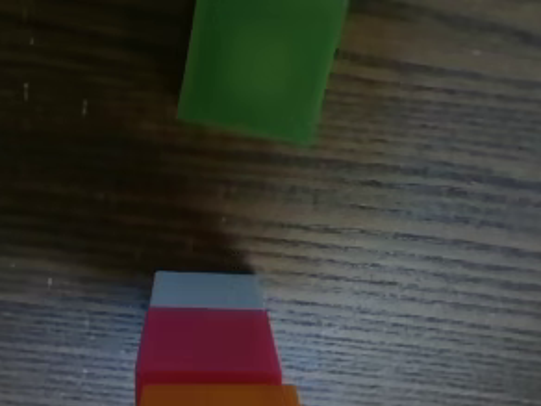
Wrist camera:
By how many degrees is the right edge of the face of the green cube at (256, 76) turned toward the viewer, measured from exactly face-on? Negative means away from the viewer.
1
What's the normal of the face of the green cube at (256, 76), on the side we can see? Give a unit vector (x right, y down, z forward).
(0.00, 0.21, -0.98)
